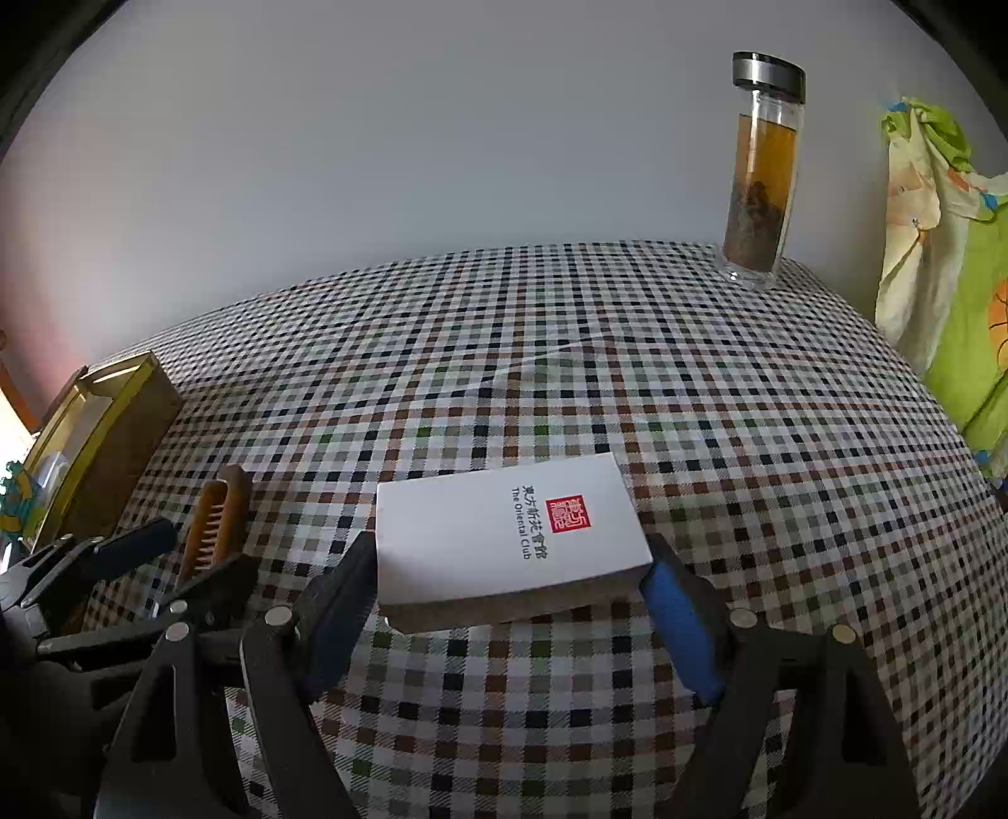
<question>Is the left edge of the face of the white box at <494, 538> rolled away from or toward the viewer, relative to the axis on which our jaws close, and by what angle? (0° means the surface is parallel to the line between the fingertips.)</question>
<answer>away by 3 degrees</answer>
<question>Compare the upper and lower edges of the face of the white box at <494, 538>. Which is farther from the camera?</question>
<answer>upper</answer>
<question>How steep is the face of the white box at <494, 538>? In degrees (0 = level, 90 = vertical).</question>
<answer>4 degrees</answer>
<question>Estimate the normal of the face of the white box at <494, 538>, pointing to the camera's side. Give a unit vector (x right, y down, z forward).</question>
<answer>(-0.05, -0.67, -0.74)</answer>
